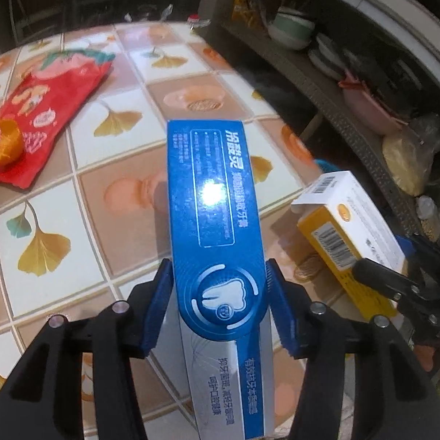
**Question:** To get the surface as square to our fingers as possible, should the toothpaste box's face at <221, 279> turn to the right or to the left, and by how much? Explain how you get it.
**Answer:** Normal (right, down, forward): [0.16, -0.23, -0.96]
Fingers: [-0.03, -0.30, 0.95]
Result: turn it left by 9 deg

